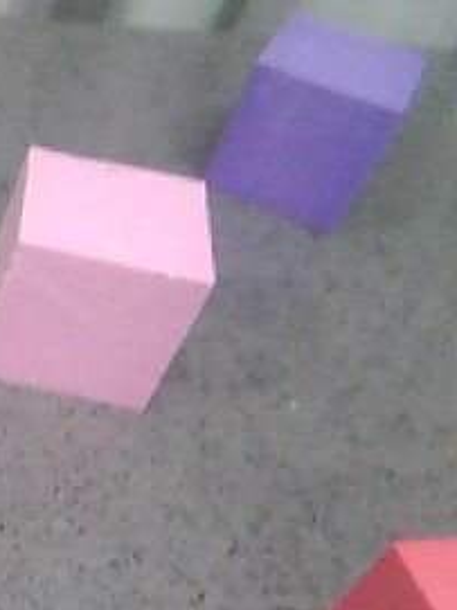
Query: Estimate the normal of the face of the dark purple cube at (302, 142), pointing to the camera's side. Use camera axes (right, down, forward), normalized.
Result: [-0.24, 0.50, -0.83]
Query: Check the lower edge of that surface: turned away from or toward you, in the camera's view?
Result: Away from me
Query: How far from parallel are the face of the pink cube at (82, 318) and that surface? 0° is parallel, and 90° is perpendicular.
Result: 18°
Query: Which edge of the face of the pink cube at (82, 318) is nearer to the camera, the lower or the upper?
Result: The upper edge
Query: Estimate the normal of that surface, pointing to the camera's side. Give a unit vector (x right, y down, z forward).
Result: [0.06, 0.61, -0.79]
